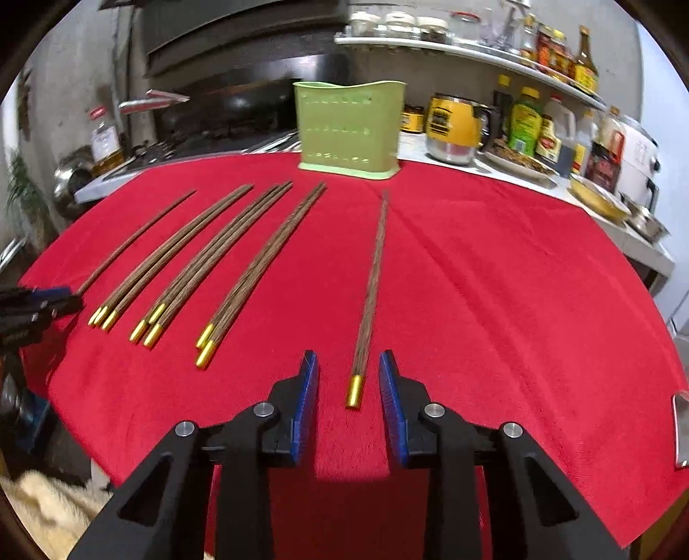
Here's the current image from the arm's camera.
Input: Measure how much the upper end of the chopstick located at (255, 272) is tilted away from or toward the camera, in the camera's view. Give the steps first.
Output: Ends: upper (324, 183); lower (195, 366)
Axis, lower to upper (right, down, forward): (0.22, -0.64, 0.73)
Result: Away from the camera by 49°.
